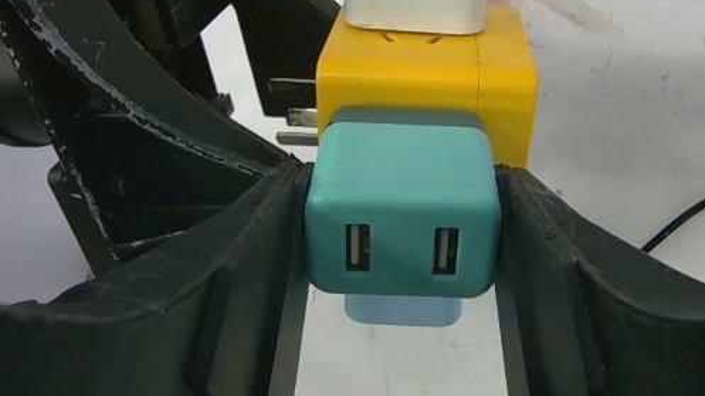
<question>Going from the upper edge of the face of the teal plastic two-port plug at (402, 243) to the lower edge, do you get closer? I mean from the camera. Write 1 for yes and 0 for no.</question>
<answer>0</answer>
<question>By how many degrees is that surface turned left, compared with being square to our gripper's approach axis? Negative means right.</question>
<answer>0</answer>
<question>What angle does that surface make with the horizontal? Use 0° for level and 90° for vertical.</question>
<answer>52 degrees.</answer>
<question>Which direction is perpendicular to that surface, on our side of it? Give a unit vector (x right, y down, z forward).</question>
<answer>(-0.10, 0.43, -0.90)</answer>
